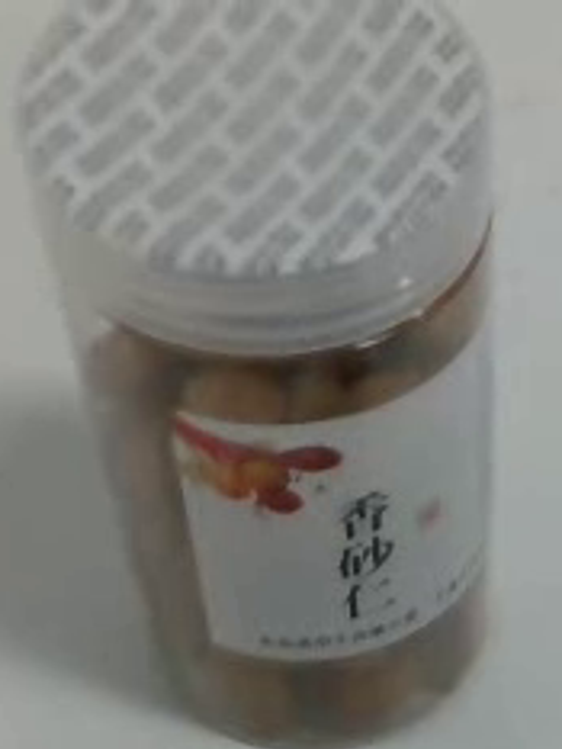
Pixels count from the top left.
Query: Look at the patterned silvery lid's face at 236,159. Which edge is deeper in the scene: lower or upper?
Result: upper
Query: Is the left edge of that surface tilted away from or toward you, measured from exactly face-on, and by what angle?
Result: away by 7 deg
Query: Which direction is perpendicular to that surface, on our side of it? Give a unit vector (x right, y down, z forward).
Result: x=-0.08, y=-0.65, z=-0.76
